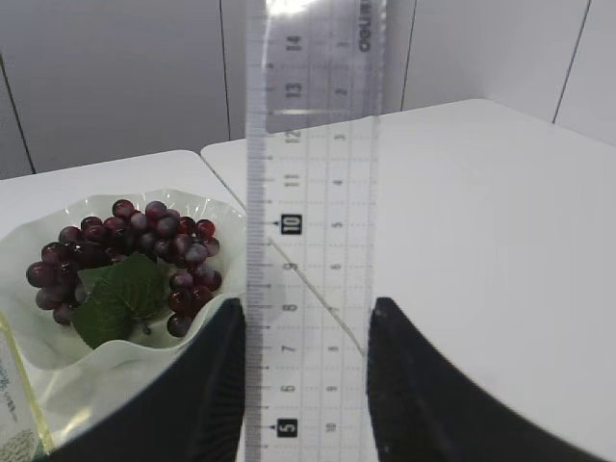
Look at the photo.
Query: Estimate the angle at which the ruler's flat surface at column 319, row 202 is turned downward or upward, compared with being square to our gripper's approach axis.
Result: upward by 18 deg
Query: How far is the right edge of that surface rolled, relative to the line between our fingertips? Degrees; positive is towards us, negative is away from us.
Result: 1
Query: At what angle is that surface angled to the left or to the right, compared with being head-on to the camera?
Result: to the right by 2 deg
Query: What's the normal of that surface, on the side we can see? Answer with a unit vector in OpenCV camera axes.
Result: (0.01, 0.15, -0.99)
